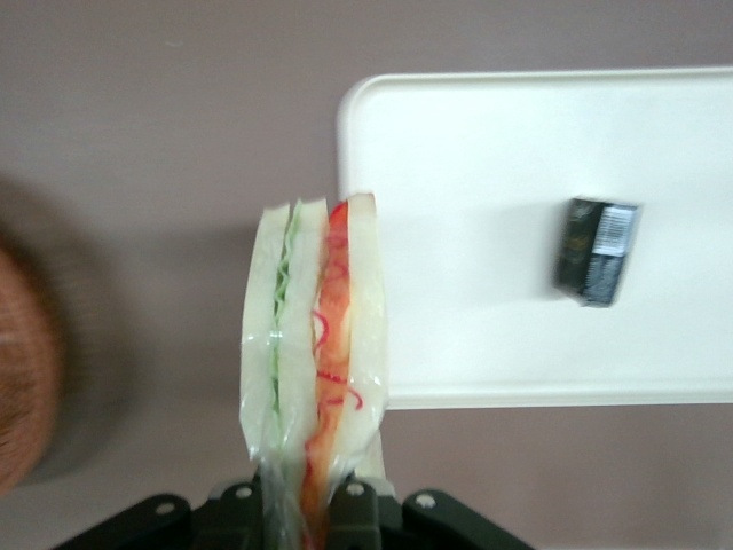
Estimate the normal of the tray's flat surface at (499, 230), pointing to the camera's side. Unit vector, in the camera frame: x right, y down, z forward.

[-0.02, 0.22, -0.97]

